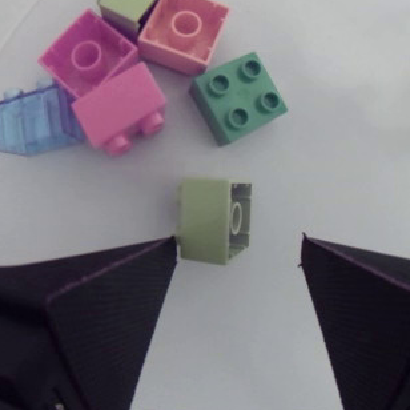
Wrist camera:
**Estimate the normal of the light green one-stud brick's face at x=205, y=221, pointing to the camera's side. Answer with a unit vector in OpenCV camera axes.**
(-0.26, 0.12, -0.96)

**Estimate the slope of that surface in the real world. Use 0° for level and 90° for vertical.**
25 degrees

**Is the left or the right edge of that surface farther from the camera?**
the left edge

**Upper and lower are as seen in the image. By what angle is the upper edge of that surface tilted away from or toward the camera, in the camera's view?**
toward the camera by 11 degrees

